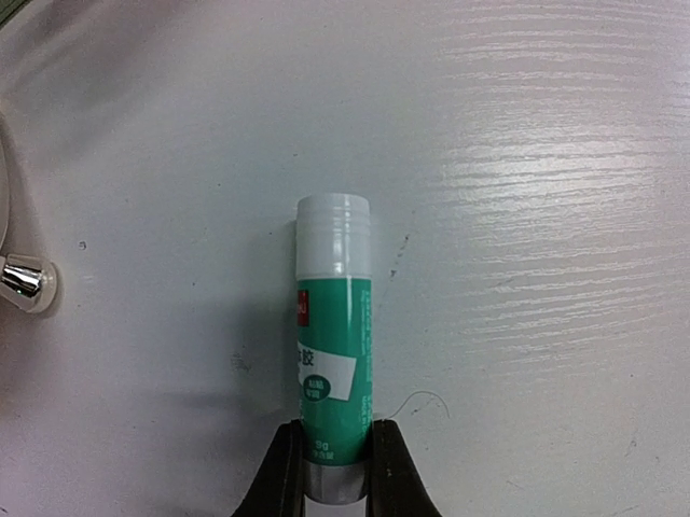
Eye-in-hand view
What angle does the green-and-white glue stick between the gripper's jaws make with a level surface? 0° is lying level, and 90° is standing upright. 4°
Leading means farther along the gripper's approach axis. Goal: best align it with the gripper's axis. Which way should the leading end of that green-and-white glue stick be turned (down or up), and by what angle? turn it down by 58°
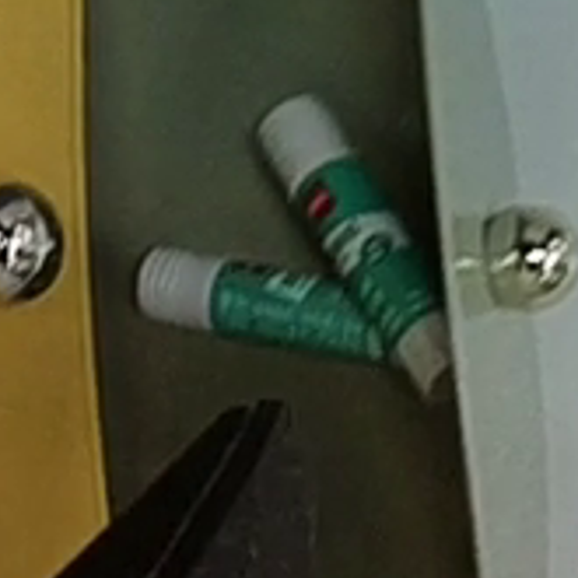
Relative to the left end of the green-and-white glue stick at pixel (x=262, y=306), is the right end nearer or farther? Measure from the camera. nearer
